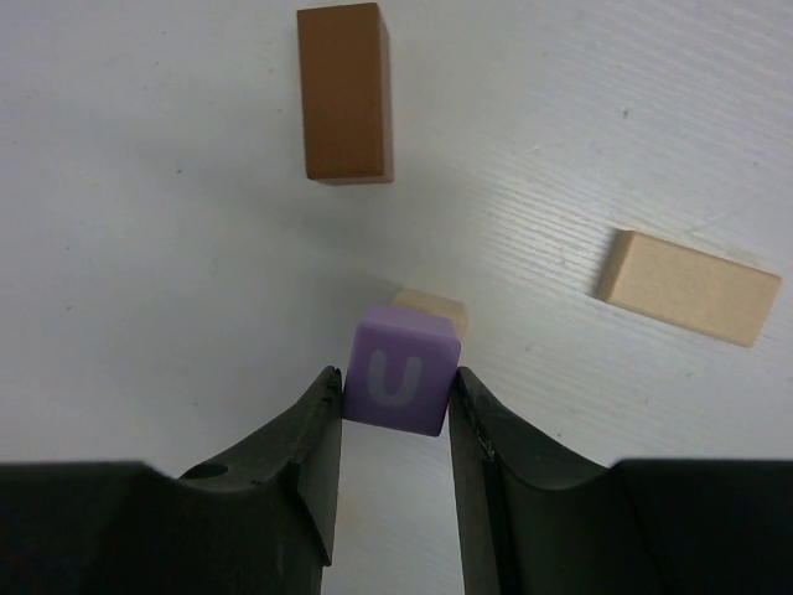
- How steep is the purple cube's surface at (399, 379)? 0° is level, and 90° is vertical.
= 6 degrees
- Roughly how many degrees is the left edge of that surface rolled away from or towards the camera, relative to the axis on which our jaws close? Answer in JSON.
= {"direction": "away", "degrees": 2}
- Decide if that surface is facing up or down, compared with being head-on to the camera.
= down
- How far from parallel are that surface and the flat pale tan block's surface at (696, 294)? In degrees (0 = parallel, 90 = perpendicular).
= 5 degrees
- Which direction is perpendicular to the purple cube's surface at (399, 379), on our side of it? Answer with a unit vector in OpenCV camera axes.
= (-0.04, 0.20, -0.98)
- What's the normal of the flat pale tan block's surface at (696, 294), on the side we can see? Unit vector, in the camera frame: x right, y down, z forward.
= (-0.11, 0.15, -0.98)
